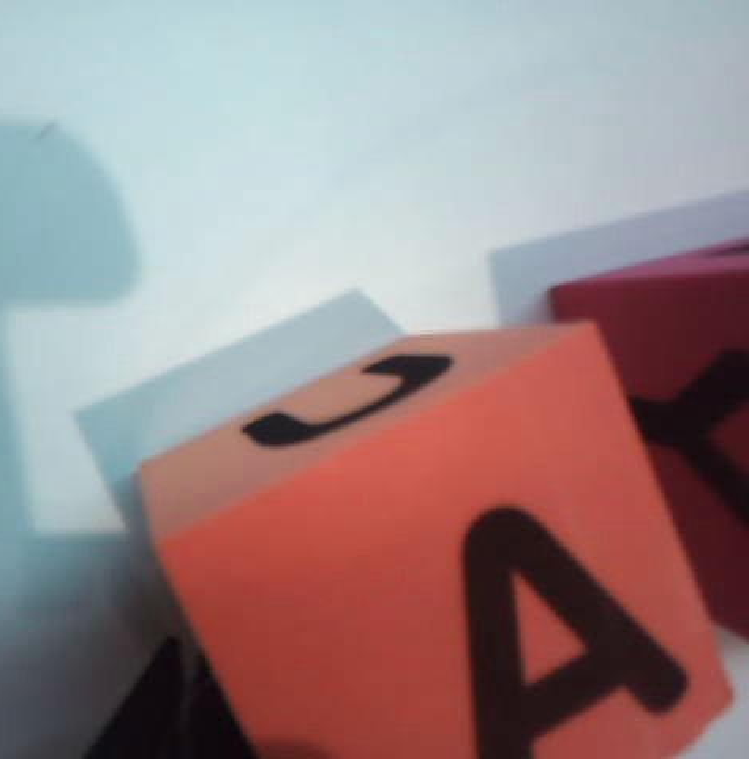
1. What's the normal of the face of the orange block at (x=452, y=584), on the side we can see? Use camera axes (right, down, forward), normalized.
x=0.33, y=0.01, z=-0.94
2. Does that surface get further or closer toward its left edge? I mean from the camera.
Closer
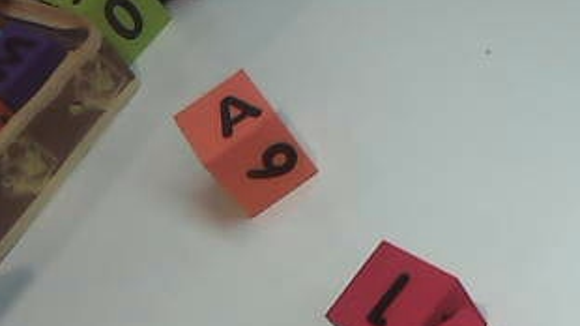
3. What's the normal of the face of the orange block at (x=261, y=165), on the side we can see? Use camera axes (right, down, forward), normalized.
x=0.36, y=0.52, z=-0.77
